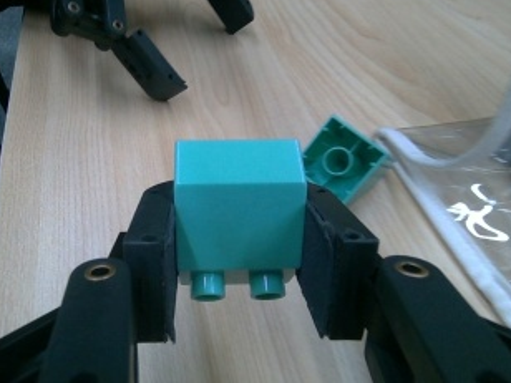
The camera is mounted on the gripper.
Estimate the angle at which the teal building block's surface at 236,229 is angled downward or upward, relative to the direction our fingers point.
7 degrees up.
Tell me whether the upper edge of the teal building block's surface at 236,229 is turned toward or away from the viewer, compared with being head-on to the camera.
Toward.
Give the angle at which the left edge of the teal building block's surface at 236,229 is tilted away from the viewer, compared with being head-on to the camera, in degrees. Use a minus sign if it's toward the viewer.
-5
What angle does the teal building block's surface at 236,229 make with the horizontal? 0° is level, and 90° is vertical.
48 degrees.
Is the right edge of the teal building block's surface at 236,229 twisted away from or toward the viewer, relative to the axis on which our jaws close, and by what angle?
0 degrees.
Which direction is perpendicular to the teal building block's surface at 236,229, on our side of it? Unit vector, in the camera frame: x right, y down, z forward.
x=0.14, y=0.21, z=-0.97
